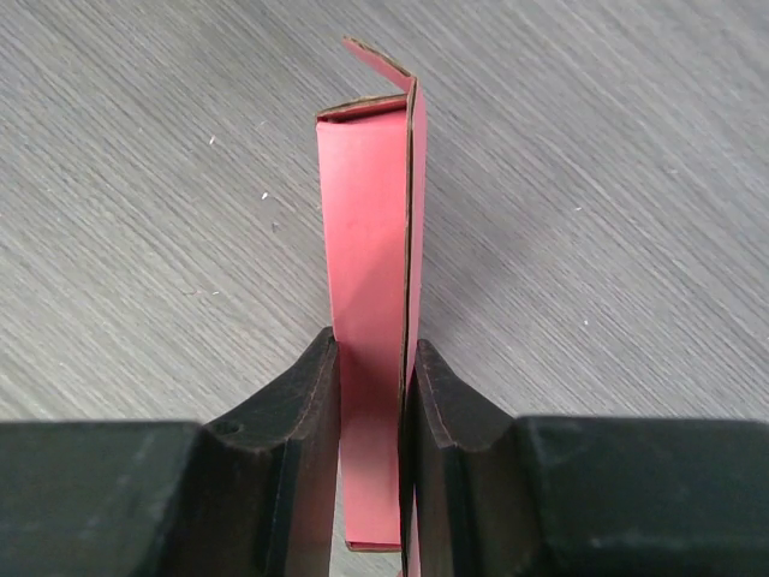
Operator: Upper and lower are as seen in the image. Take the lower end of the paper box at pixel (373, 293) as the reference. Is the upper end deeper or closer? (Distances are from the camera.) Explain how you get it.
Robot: Ends: upper (374, 39); lower (373, 550)
Axis, lower to upper (right, down, forward): (0.01, -0.93, -0.36)
Result: closer
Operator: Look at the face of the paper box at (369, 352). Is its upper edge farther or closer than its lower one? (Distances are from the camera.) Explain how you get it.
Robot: Normal (right, down, forward): (-0.10, 0.34, -0.94)
Result: closer
